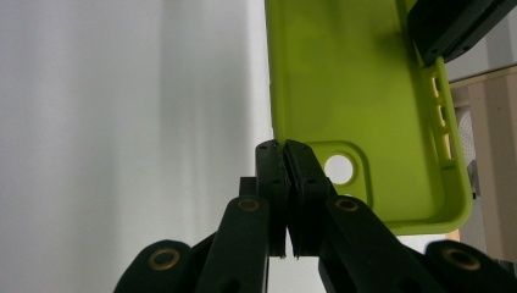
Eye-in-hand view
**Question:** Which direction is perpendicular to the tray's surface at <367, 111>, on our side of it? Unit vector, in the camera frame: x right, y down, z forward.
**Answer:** [-0.02, -0.18, -0.98]

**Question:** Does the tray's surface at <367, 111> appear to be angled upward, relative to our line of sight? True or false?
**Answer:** True

